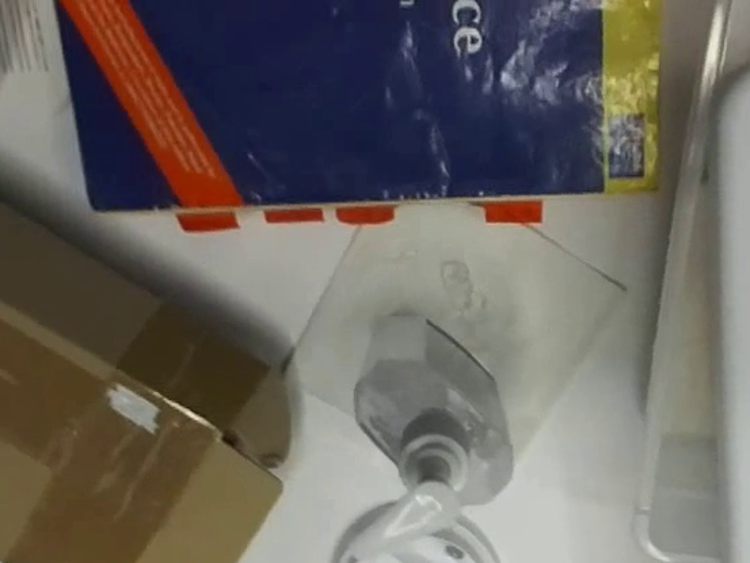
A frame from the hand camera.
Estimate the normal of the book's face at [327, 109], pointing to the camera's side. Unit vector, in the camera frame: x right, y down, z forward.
[-0.05, 0.14, -0.99]

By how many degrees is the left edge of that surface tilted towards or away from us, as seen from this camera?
away by 5°

